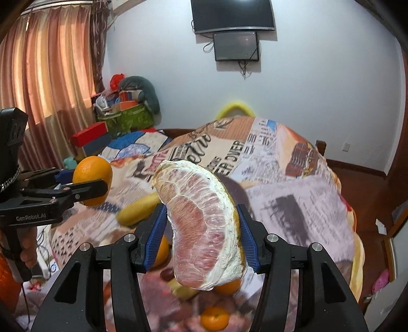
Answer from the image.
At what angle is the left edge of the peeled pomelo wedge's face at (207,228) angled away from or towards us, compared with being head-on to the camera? 15° away
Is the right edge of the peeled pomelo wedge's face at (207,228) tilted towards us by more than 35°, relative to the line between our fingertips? no
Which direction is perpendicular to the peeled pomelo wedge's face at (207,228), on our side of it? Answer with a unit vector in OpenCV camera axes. (-0.28, -0.49, -0.83)
